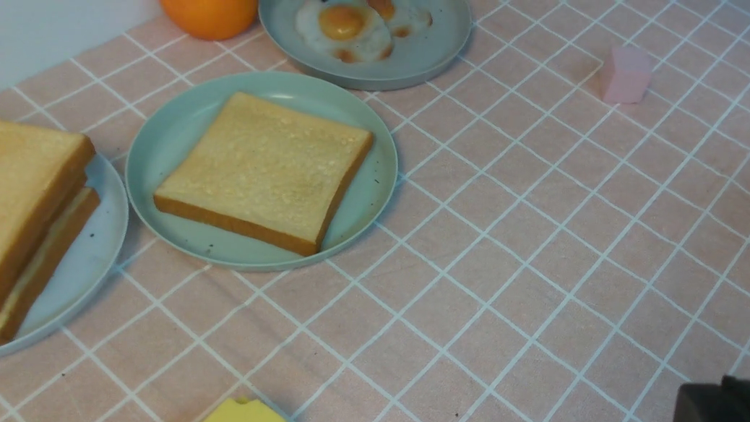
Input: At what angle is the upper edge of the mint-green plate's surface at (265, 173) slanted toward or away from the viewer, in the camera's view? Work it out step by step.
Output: Normal (right, down, forward): [0.02, -0.62, -0.78]
Result: away from the viewer by 42 degrees
